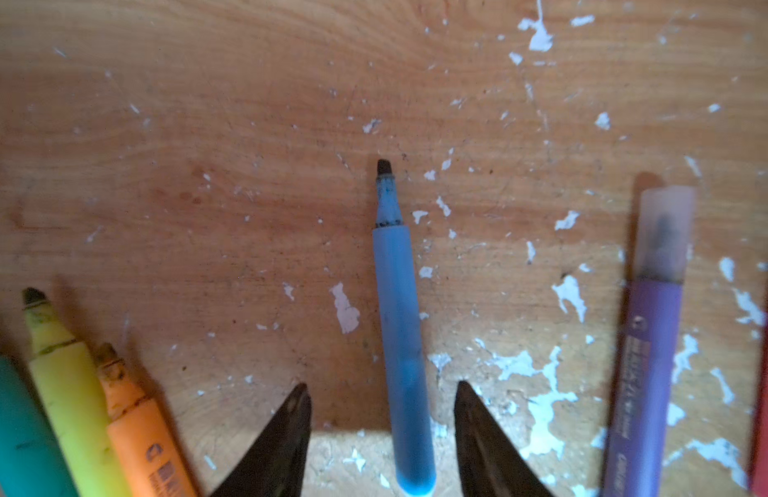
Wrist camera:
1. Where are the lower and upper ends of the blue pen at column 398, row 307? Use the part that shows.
column 417, row 495 and column 384, row 159
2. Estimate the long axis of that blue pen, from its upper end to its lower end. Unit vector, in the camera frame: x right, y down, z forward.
[0.10, 1.00, -0.01]
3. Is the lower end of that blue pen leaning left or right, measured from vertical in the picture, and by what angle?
5° right.
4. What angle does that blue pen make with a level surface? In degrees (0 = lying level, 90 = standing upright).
0°.
